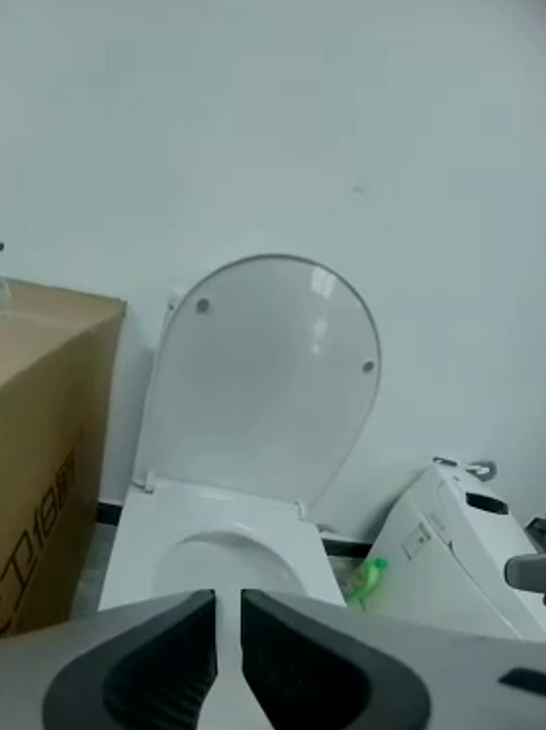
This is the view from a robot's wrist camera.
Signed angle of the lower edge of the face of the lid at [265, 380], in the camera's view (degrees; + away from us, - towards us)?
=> 15
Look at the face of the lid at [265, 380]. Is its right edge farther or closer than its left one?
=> Farther
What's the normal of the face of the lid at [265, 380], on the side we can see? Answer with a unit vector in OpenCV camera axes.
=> x=0.27, y=0.20, z=-0.94
